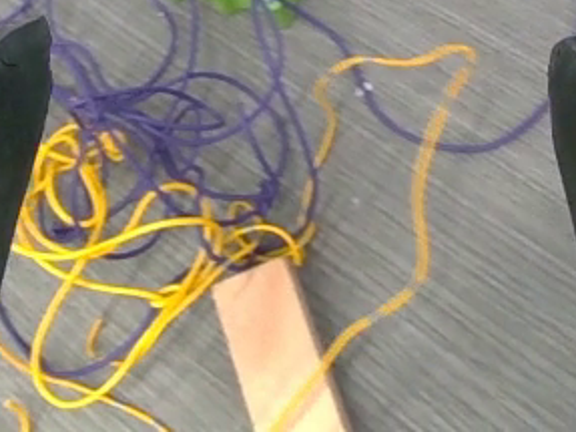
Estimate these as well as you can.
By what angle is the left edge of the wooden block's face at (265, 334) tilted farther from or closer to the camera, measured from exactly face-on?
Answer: 15° farther
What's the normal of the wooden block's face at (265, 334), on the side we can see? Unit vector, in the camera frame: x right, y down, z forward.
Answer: [-0.24, -0.16, -0.96]
